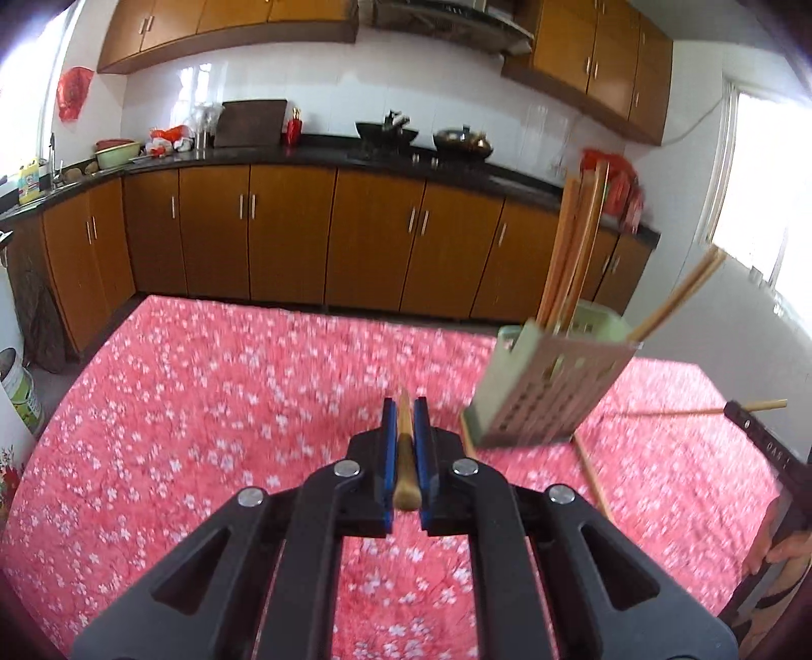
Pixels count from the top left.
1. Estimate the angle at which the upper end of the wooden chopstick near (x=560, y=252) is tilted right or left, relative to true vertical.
7 deg left
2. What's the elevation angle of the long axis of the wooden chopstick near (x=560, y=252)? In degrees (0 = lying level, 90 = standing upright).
68 deg
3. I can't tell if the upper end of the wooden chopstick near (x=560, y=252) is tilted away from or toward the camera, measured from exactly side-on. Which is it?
Toward
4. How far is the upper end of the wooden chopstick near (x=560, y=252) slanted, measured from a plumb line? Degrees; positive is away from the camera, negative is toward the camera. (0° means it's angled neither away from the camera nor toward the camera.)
-21
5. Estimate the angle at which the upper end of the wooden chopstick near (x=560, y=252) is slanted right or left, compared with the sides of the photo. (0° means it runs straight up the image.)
14 deg right
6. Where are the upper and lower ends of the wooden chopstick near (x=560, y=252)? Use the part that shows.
(x=575, y=177) and (x=539, y=326)
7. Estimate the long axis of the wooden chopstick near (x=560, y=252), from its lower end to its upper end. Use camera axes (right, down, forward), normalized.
(-0.09, -0.66, -0.74)
